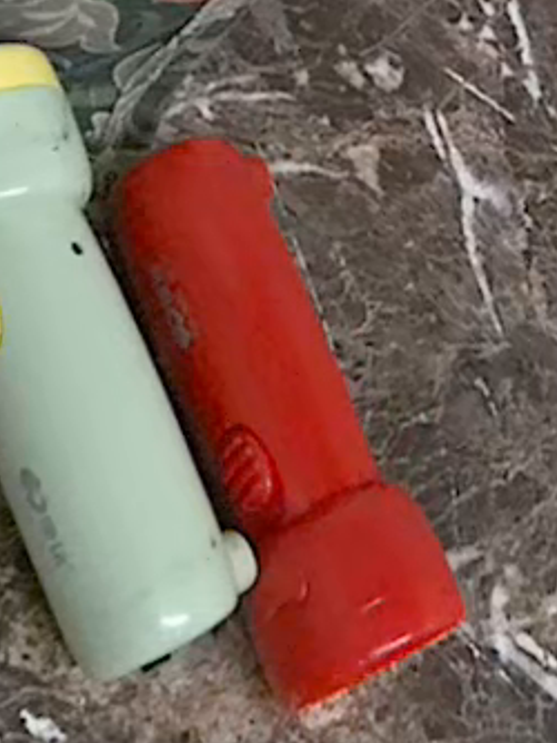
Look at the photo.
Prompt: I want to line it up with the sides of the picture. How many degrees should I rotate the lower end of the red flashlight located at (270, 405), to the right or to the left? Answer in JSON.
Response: {"turn": "left", "degrees": 21}

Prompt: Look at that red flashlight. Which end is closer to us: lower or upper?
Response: The lower end

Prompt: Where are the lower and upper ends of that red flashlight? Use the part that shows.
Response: (373, 677) and (172, 145)

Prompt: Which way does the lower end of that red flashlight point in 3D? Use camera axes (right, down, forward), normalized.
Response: x=0.37, y=0.89, z=-0.26

